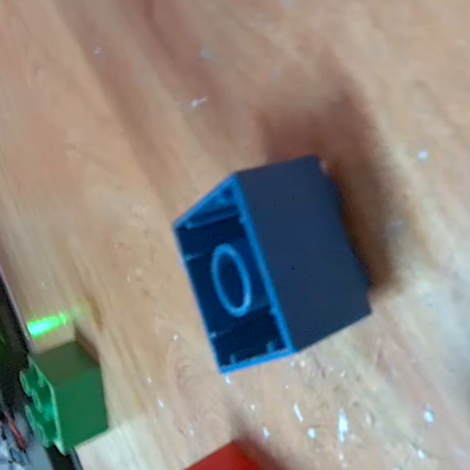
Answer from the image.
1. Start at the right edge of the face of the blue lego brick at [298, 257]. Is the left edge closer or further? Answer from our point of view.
Closer.
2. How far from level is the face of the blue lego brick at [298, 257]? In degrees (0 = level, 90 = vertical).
85°.
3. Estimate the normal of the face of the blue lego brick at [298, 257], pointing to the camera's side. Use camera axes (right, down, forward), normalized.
x=0.49, y=-0.24, z=-0.84
